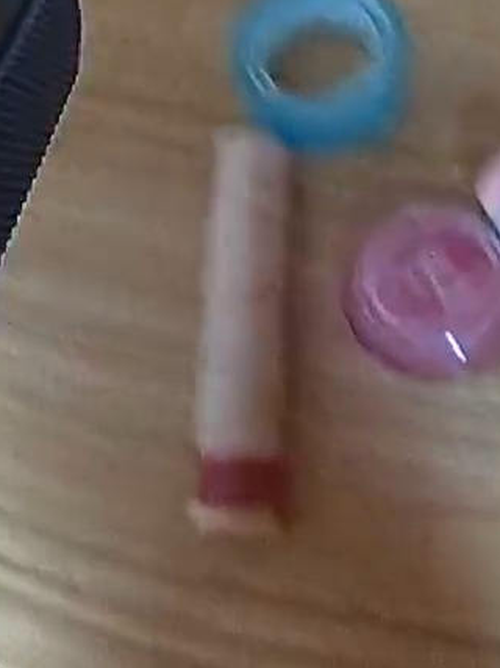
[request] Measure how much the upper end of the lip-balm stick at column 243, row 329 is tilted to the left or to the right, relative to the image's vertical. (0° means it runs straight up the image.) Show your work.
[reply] Ends: upper column 249, row 126; lower column 240, row 529
Result: 1 degree right
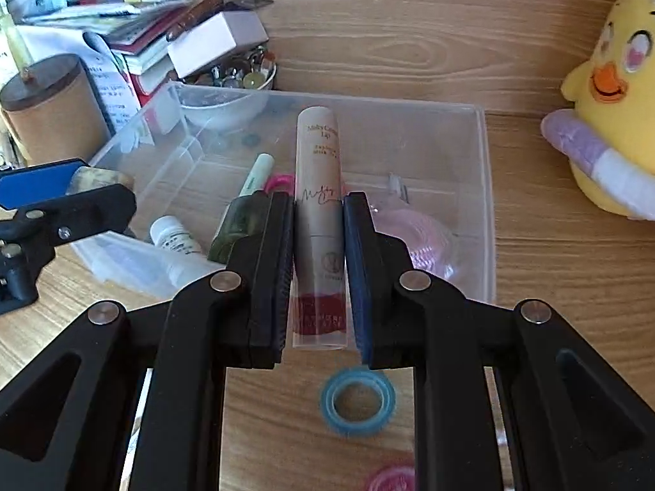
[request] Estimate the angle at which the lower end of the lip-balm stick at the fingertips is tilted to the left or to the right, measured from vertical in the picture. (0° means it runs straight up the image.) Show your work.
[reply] Ends: lower column 320, row 348; upper column 318, row 106
Result: 1 degree right
